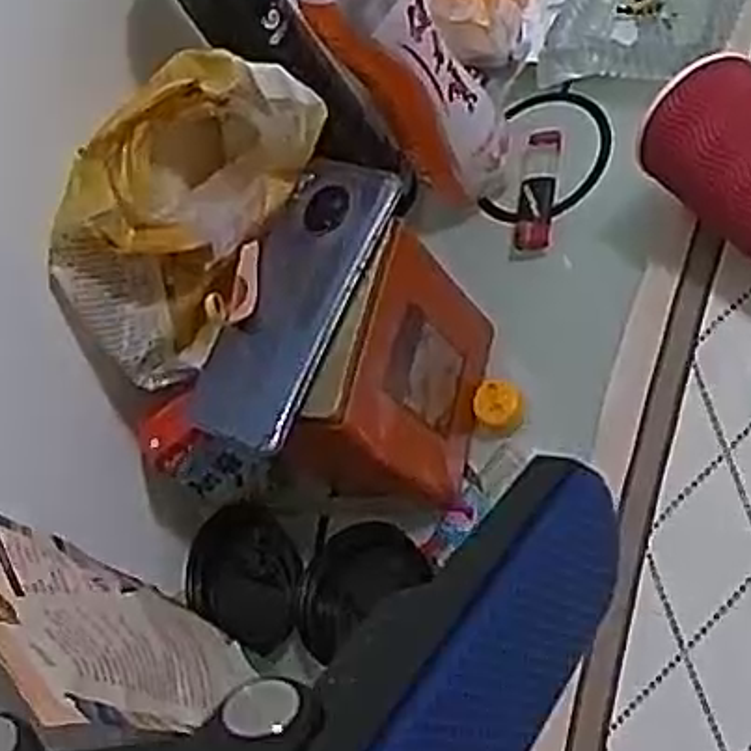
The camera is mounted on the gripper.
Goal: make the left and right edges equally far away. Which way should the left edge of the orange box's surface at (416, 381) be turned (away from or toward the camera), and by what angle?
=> turn it 55 degrees away from the camera
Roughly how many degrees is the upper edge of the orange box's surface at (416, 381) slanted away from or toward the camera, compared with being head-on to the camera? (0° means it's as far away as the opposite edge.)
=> 4 degrees toward
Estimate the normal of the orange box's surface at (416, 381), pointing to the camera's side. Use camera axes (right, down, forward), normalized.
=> x=0.80, y=0.05, z=-0.60
